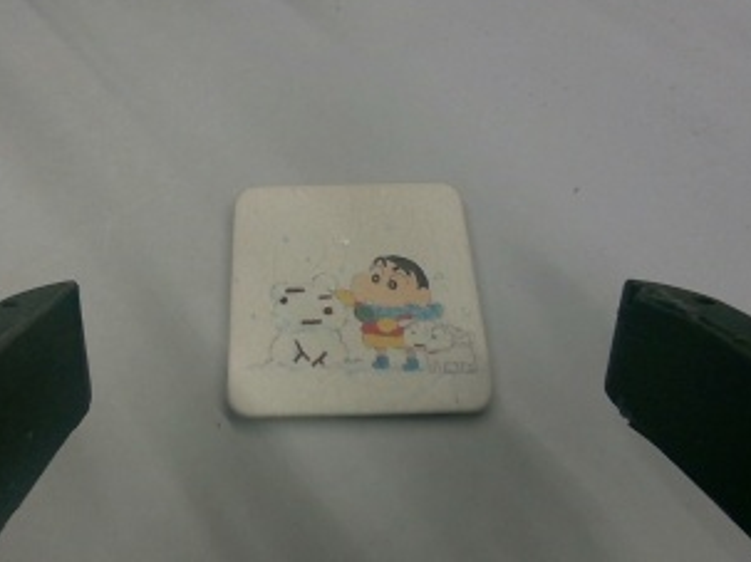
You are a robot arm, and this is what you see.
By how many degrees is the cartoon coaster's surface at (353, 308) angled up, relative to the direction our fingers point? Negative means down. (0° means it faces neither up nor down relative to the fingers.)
43
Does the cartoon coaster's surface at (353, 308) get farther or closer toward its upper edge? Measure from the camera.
Farther.
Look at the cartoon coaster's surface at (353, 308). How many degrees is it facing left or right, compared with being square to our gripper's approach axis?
Left by 2 degrees.
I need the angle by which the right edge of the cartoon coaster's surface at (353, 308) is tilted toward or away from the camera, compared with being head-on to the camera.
Away from the camera by 4 degrees.
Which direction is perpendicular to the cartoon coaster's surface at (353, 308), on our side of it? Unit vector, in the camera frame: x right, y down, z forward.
[0.10, -0.39, -0.91]
